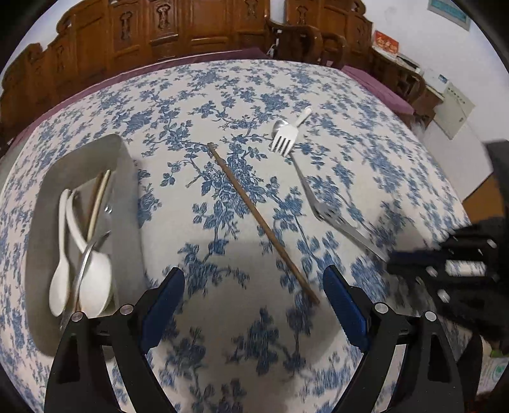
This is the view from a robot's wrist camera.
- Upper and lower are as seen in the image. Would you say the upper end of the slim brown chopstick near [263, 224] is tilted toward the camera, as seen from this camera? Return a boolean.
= False
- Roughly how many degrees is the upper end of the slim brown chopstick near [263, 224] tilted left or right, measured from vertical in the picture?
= 34° left.
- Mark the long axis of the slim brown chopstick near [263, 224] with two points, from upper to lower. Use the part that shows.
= [208, 143] and [317, 304]
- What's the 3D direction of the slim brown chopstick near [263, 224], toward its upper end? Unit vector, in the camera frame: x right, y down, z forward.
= x=-0.53, y=-0.76, z=0.38
